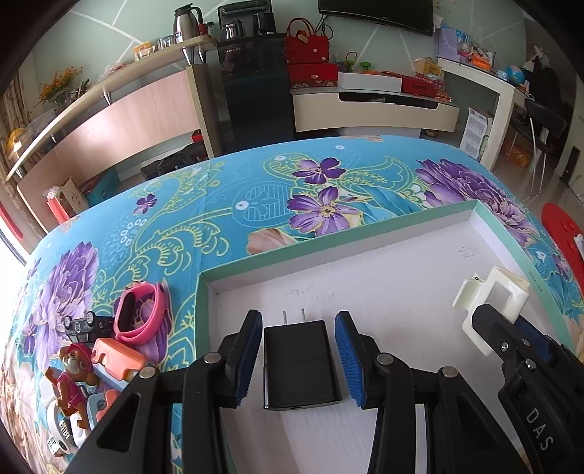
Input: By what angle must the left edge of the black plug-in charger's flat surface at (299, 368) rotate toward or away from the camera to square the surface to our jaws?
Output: Turn it toward the camera by 6 deg.
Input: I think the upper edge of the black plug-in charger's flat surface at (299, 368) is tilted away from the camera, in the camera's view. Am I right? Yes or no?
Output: Yes.
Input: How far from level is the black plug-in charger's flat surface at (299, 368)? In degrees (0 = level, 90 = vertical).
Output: 7 deg.
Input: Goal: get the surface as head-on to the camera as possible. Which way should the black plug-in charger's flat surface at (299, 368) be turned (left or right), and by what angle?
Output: Turn it right by 5 deg.
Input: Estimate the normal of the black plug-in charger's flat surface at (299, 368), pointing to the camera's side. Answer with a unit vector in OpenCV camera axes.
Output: [-0.11, -0.75, -0.65]
